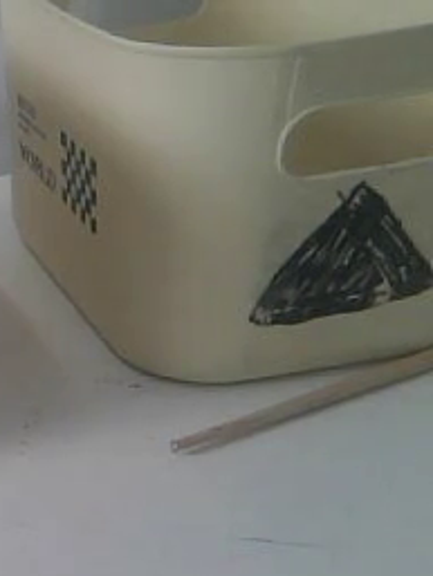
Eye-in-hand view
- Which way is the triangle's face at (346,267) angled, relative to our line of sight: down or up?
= down
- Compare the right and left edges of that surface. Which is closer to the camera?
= left
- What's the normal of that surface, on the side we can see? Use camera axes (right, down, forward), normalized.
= [0.41, 0.49, -0.77]
